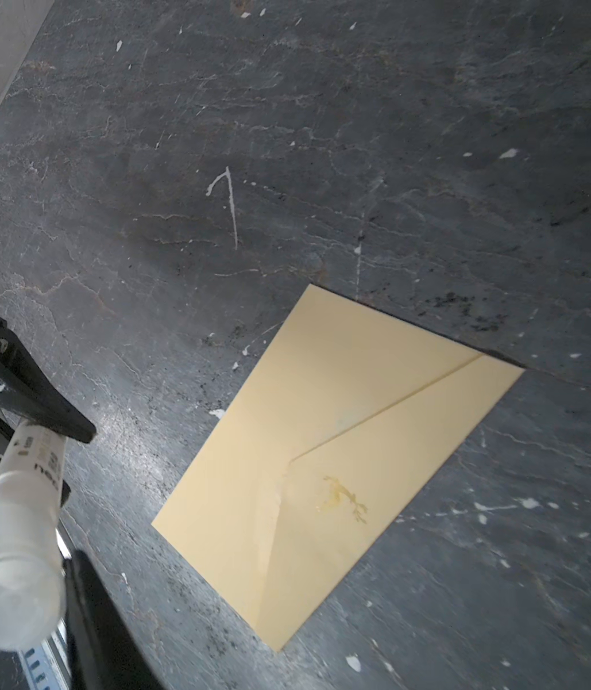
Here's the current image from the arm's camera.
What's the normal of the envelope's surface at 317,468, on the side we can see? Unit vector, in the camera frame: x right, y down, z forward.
[-0.13, -0.12, -0.98]
